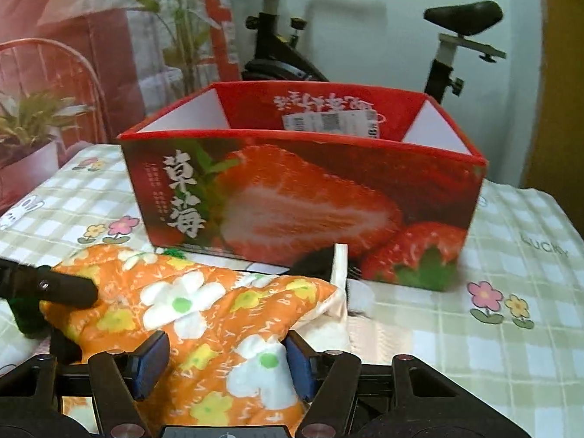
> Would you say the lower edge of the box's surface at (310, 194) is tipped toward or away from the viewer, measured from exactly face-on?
Away.
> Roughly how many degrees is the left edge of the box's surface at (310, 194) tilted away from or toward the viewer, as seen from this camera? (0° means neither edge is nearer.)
Away by 11 degrees.
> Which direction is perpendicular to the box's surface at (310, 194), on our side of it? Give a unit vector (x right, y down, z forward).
x=-0.21, y=0.54, z=-0.81
